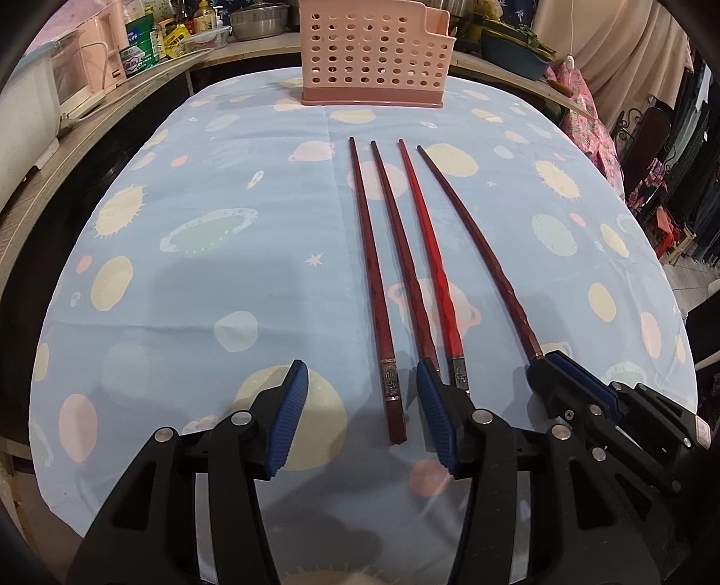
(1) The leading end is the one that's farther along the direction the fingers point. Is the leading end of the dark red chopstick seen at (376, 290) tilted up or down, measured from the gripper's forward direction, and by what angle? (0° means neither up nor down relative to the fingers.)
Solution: 45° up
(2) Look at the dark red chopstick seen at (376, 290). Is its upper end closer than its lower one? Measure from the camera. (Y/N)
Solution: N
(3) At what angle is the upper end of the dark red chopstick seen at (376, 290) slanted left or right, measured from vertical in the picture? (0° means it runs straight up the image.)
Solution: 9° left
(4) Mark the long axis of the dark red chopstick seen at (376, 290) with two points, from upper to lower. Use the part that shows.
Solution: (350, 137) and (398, 444)
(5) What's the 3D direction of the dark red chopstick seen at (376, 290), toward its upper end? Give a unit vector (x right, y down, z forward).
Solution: x=-0.11, y=-0.87, z=0.49
